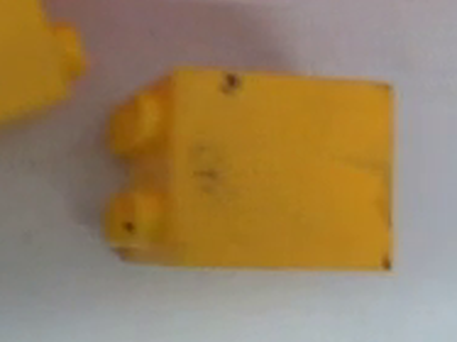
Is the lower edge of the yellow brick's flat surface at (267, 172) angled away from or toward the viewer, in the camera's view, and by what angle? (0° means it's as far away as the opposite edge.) 4° toward
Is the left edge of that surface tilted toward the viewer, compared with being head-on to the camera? yes
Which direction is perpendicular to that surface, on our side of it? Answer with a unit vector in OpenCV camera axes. (0.33, -0.06, -0.94)
